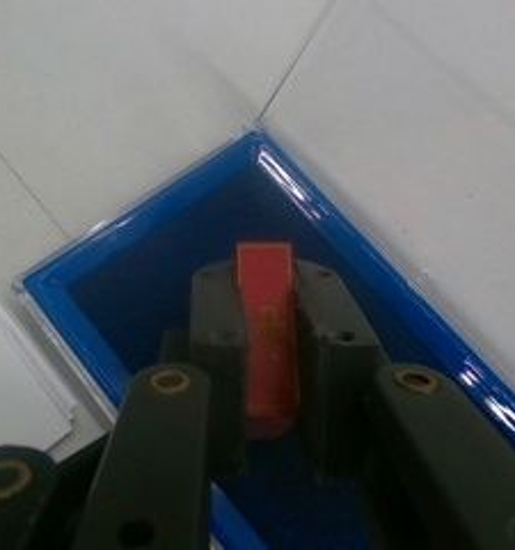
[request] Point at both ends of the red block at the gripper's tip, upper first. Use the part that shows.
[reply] (264, 242) and (277, 438)
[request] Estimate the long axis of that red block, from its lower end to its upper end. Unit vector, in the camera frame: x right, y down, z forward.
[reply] [-0.05, -0.89, 0.46]
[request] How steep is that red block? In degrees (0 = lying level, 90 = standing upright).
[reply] 6 deg
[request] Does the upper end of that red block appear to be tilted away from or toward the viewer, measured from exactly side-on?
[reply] Away
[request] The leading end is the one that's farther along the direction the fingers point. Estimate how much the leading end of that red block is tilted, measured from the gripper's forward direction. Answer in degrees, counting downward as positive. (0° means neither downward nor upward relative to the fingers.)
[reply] -44
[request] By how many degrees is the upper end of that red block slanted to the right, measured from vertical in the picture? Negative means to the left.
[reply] -4
